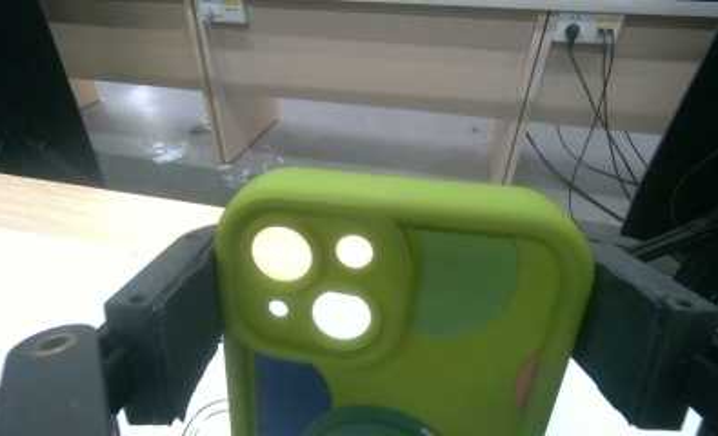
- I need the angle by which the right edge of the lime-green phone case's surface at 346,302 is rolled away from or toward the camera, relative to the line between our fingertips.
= 6 degrees toward
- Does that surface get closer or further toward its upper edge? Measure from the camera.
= closer
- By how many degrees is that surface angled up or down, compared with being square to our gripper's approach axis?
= 0 degrees
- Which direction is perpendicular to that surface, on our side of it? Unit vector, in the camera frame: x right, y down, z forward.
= (-0.08, 0.30, -0.95)
